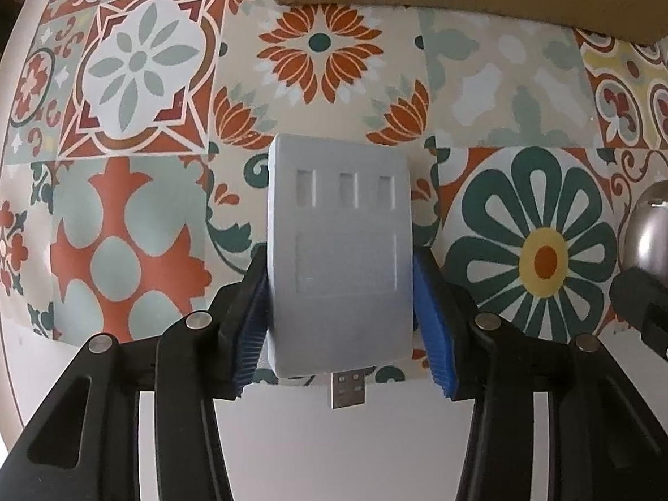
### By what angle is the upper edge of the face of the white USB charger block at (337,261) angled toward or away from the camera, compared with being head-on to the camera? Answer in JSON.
{"direction": "toward", "degrees": 2}

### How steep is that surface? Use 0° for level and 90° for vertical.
15°

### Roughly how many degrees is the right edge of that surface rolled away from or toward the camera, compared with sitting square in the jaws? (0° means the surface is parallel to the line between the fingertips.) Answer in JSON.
{"direction": "away", "degrees": 15}

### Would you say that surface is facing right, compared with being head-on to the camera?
yes

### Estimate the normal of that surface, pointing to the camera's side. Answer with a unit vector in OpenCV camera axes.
x=0.24, y=0.00, z=-0.97

